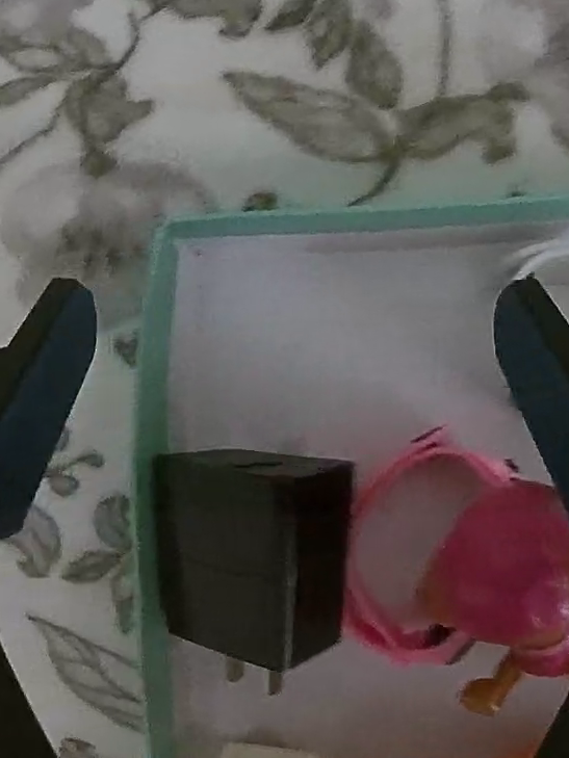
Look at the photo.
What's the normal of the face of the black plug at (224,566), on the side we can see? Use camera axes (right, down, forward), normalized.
[-0.56, 0.08, -0.82]
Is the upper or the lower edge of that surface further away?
Lower.
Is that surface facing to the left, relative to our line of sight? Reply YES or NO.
YES
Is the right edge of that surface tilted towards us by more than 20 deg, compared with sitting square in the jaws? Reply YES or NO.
YES
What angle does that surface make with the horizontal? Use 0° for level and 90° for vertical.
30 deg.
